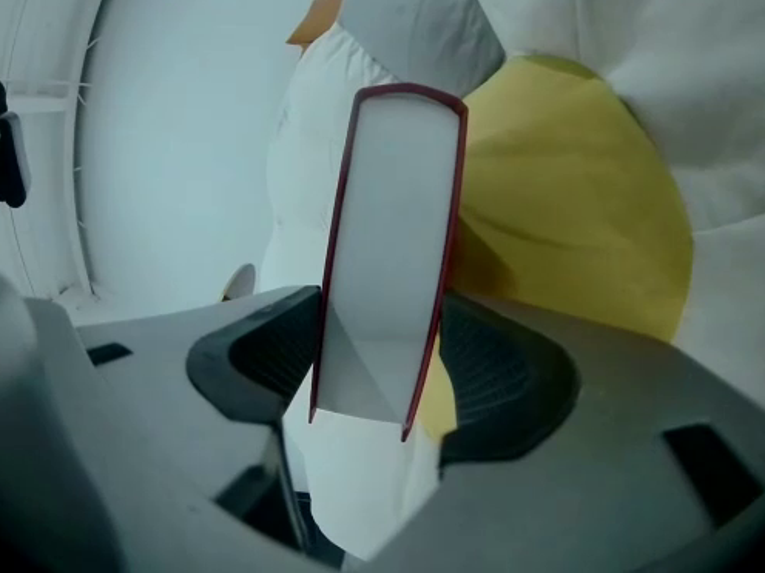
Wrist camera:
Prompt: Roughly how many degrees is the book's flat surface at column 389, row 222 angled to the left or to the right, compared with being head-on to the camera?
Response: 0°

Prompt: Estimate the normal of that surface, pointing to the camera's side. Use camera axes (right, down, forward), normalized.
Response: x=-0.03, y=0.32, z=-0.95

